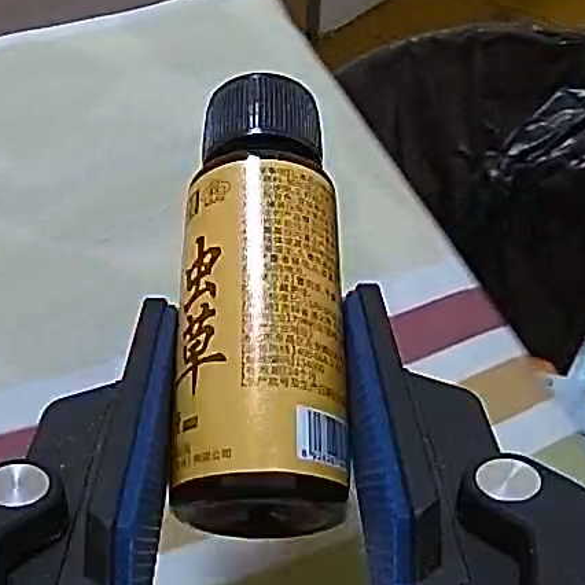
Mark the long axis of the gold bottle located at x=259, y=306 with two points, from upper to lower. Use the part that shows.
x=262, y=73 and x=256, y=539
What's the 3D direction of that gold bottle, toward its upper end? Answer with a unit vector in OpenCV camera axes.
x=-0.01, y=-0.87, z=0.49
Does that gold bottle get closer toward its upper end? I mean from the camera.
No.
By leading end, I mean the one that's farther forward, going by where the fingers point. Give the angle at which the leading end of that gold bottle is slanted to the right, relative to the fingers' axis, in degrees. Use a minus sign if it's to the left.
1
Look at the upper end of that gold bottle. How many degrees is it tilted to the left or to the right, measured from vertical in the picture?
1 degree to the right.
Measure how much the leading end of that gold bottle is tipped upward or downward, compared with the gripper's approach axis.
33 degrees upward.
